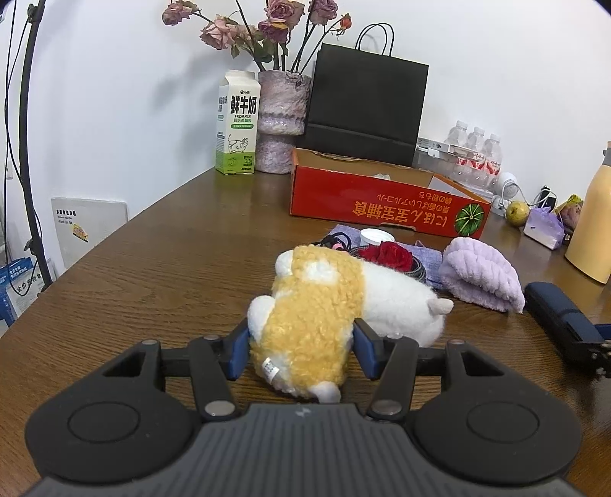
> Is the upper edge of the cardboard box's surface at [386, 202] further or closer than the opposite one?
Closer
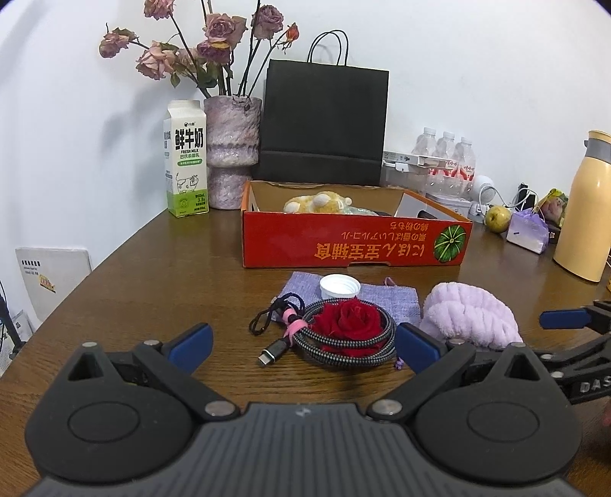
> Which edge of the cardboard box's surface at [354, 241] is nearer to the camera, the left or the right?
The left edge
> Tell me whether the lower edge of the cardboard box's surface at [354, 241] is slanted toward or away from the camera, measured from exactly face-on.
Away from the camera
